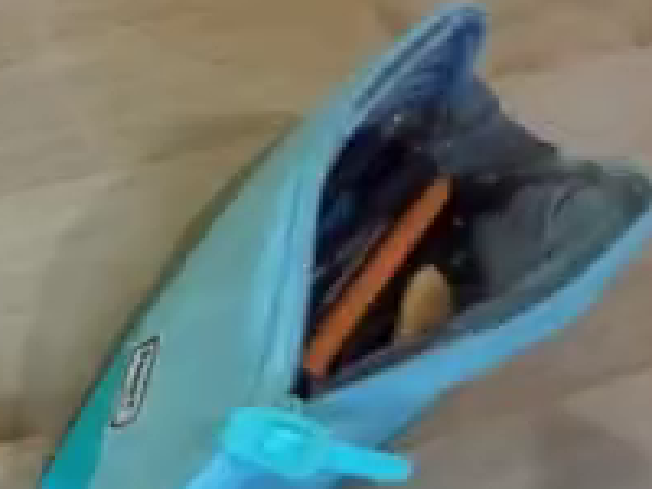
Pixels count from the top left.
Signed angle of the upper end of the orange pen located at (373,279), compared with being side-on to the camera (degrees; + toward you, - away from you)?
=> -43
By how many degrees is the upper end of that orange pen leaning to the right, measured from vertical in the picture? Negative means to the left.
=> 37
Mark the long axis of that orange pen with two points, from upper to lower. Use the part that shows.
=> (447,179) and (303,372)
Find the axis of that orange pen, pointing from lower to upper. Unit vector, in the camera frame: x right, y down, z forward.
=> (0.43, -0.59, 0.68)
